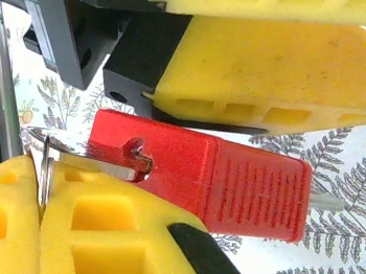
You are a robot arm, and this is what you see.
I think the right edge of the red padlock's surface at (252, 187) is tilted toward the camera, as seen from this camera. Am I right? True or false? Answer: false
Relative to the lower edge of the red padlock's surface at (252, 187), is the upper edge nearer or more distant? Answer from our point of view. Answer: nearer
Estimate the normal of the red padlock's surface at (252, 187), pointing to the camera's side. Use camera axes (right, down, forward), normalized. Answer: x=0.74, y=0.18, z=-0.65
